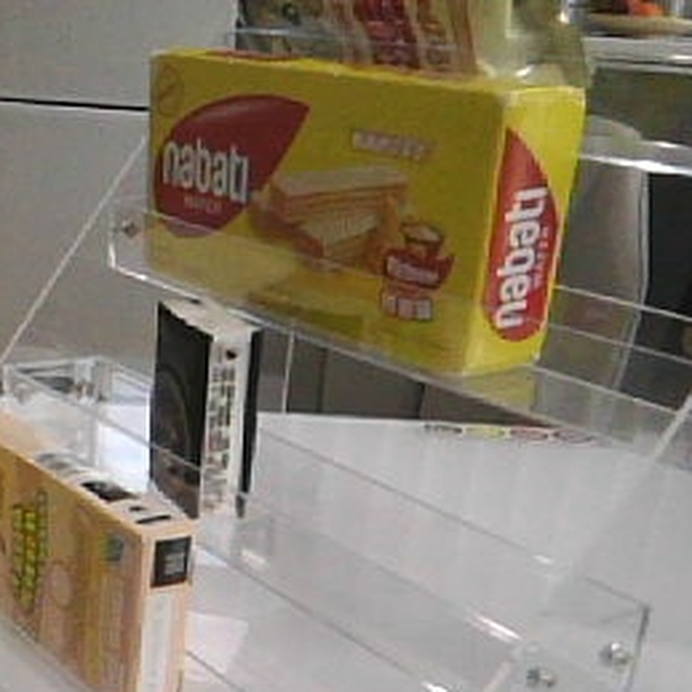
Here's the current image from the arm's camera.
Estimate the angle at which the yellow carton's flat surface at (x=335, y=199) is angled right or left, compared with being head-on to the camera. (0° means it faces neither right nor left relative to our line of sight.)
48° left

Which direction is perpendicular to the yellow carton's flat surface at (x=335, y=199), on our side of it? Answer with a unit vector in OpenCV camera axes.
(-0.74, 0.10, -0.67)

